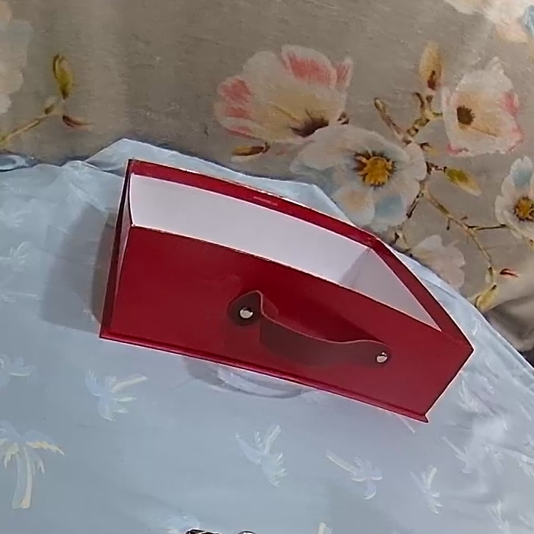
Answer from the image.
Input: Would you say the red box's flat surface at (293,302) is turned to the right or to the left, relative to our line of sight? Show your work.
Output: Normal (right, down, forward): [0.21, 0.43, -0.88]
Result: to the right
